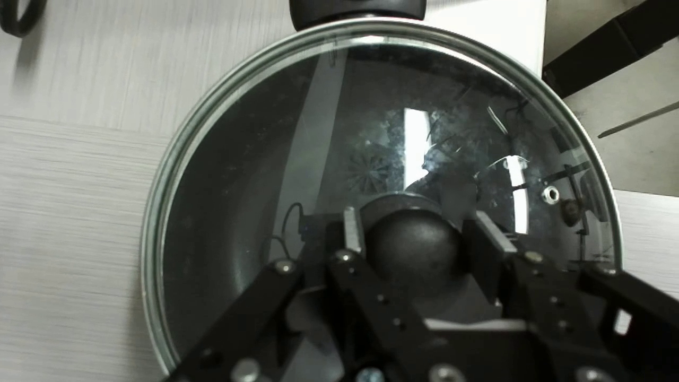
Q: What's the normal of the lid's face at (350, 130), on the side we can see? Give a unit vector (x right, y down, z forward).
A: x=0.08, y=0.03, z=-1.00
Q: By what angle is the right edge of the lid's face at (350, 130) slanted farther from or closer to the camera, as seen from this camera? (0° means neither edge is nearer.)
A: Farther by 6 degrees.
